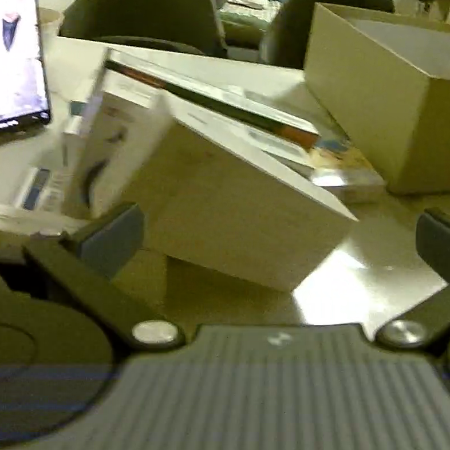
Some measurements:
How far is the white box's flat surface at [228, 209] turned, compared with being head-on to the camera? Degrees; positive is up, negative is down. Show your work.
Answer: Normal (right, down, forward): (0.21, 0.68, -0.70)
Result: -42
